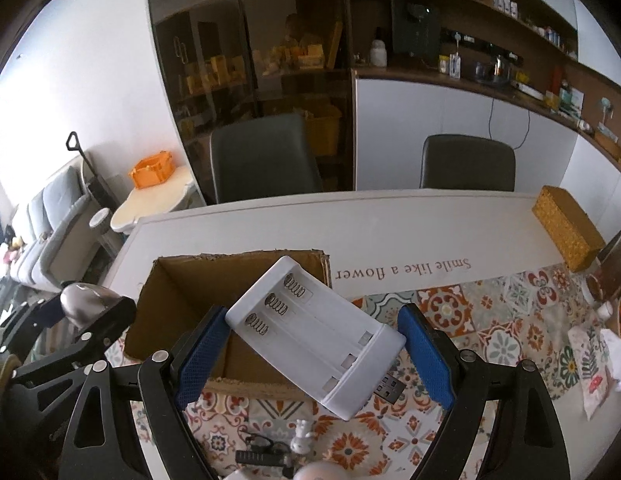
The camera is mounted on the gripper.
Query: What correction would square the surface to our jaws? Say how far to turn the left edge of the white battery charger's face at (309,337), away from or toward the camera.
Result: 0 deg
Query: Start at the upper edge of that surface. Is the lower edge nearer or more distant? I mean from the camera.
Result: Nearer
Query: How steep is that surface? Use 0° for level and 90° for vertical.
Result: 9 deg
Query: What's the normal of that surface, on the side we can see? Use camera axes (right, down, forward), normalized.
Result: (-0.01, -0.59, -0.81)
